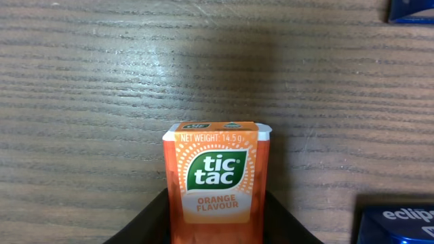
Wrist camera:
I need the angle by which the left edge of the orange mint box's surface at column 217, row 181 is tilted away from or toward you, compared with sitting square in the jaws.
toward by 3°
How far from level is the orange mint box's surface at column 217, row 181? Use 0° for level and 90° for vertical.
5°
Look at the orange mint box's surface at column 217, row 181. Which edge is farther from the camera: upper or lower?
lower
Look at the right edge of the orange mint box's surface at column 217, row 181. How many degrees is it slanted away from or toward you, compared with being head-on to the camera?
away by 1°
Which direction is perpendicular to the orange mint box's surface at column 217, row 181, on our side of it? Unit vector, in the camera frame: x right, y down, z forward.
x=0.01, y=0.14, z=-0.99
